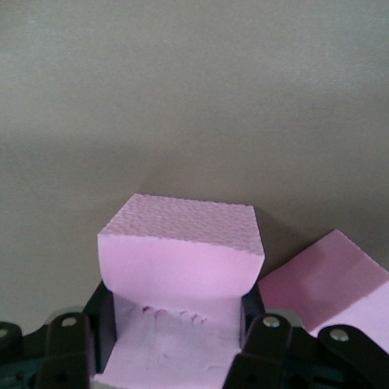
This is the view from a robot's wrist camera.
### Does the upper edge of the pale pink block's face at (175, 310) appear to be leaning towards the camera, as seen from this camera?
Yep

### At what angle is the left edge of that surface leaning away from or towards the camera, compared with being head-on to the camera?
7 degrees away

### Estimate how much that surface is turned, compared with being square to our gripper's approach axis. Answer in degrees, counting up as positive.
-7

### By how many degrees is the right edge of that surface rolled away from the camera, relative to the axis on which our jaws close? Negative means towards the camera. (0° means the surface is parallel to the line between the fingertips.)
-2

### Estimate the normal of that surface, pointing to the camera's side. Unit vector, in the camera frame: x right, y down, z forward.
(-0.06, 0.28, -0.96)

